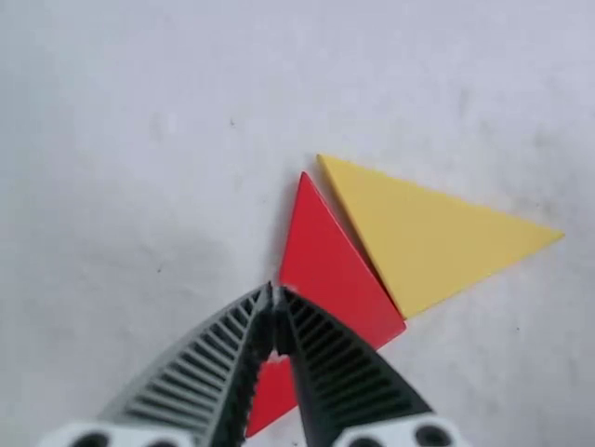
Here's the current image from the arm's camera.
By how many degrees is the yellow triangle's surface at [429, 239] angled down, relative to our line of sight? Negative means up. -6
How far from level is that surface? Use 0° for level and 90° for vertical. 3 deg
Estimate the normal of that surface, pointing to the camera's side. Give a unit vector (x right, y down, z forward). (0.03, -0.14, -0.99)
